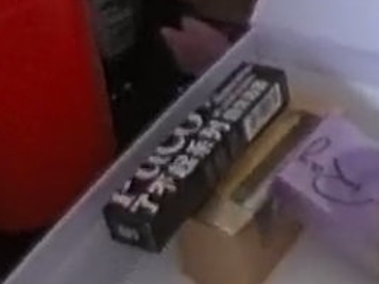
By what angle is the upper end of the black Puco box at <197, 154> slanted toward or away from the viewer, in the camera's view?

Away by 38°

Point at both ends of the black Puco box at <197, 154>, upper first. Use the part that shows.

<279, 67> and <116, 242>

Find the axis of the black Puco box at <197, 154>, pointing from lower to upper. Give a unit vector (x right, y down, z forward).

[0.56, -0.57, 0.60]

